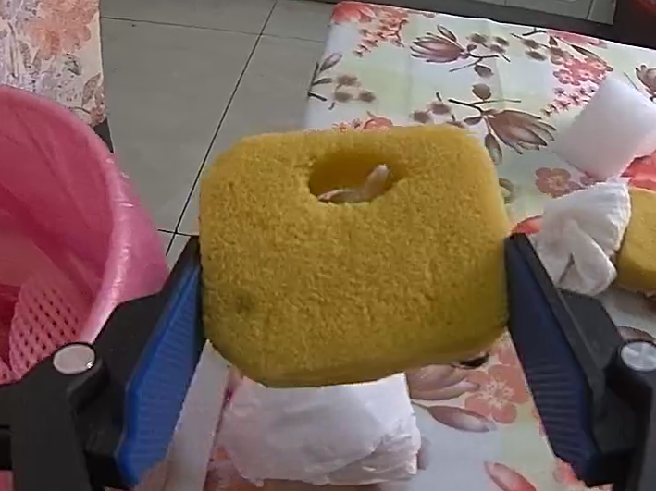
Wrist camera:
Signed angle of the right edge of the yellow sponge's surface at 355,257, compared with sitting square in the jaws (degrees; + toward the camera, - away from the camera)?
0

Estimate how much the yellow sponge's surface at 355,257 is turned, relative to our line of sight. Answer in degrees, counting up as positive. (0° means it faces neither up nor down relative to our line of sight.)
19

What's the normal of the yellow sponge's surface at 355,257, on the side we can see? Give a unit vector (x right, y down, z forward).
(-0.03, -0.34, -0.94)

